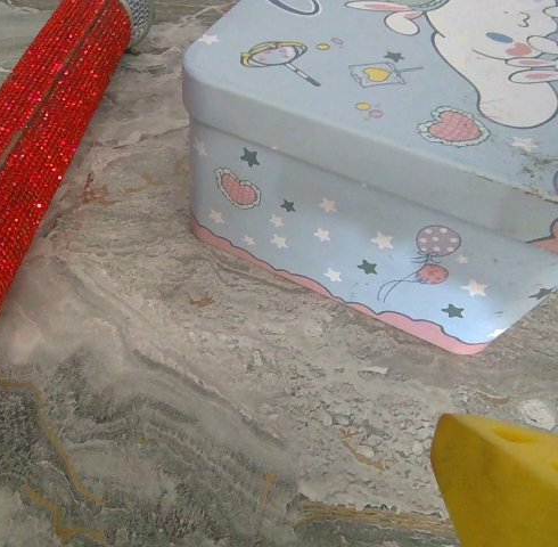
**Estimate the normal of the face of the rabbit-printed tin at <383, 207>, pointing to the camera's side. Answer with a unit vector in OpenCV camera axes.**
(-0.41, 0.73, -0.55)

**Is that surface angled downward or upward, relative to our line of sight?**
Downward

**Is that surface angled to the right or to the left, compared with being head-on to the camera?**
To the left

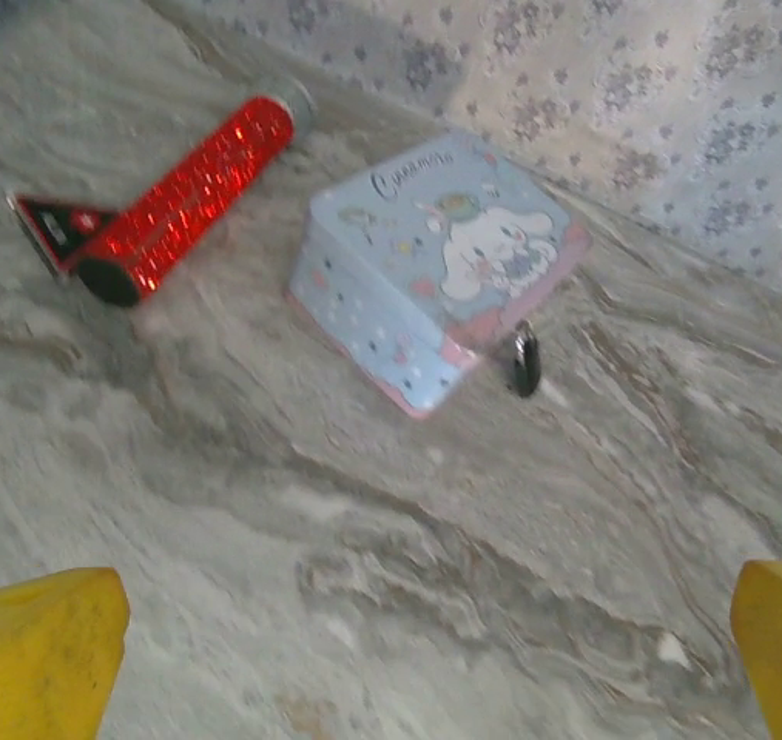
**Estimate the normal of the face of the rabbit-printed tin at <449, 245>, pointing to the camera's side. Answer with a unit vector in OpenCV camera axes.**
(0.35, -0.53, -0.77)

